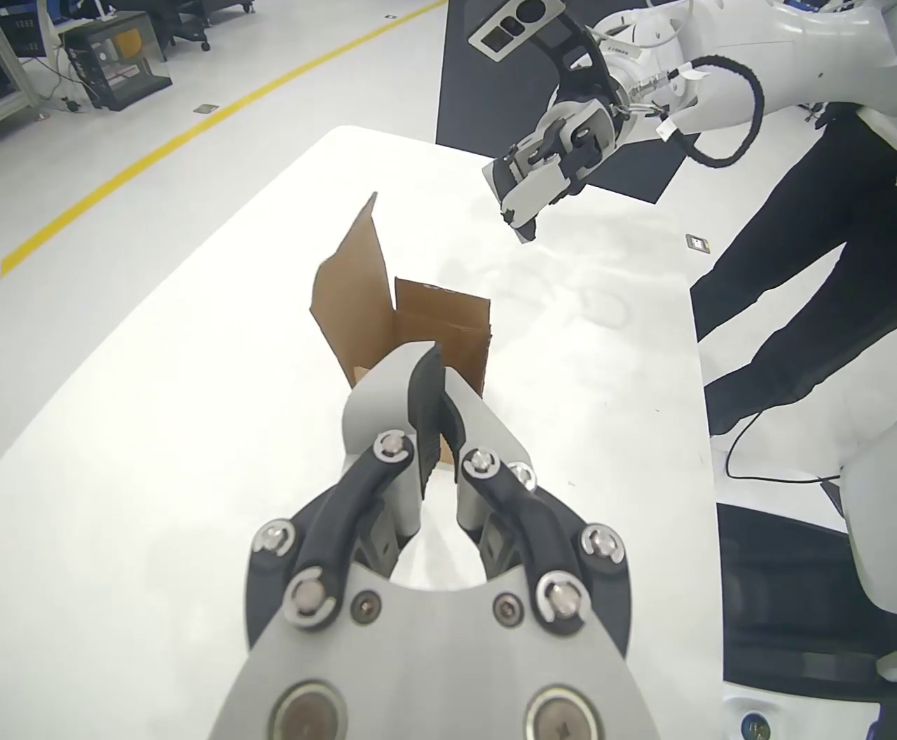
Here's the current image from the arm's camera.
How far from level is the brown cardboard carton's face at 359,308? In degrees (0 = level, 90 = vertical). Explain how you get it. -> Normal (right, down, forward): [0.97, 0.20, -0.14]
Up: [0.11, -0.52, -0.84]
Result: 83 degrees.
